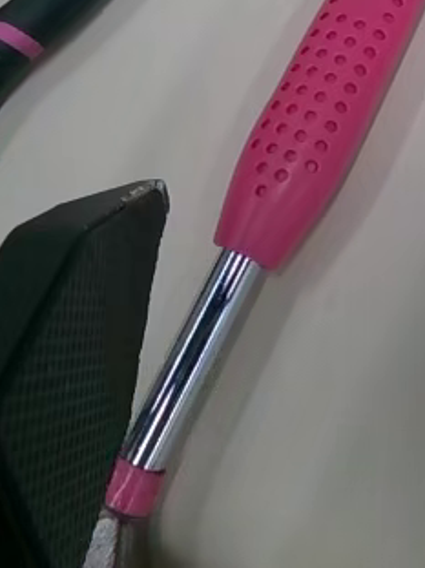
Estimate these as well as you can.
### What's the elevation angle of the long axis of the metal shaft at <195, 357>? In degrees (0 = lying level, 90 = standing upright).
2 degrees.

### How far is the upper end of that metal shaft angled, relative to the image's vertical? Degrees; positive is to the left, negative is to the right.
-27

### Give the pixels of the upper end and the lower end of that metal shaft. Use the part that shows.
<246, 257> and <138, 467>

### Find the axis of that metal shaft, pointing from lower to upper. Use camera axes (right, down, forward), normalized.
x=0.45, y=-0.89, z=-0.02

